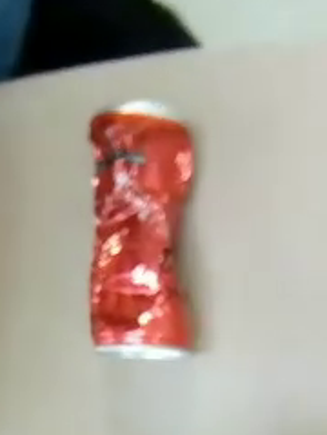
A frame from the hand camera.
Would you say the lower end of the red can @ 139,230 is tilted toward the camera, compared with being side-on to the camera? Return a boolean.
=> true
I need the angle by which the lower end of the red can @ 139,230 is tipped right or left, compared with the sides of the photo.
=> 0 deg
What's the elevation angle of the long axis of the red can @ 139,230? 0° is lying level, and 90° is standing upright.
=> 5 deg
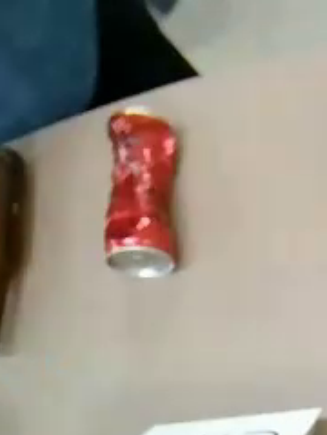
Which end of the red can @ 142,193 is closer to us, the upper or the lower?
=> lower
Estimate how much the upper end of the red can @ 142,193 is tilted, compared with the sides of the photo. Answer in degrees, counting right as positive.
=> 3
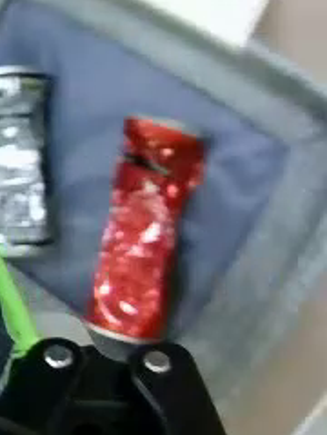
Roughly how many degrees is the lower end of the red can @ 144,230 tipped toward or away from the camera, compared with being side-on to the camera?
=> away by 6 deg
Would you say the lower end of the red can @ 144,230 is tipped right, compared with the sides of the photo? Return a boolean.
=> false
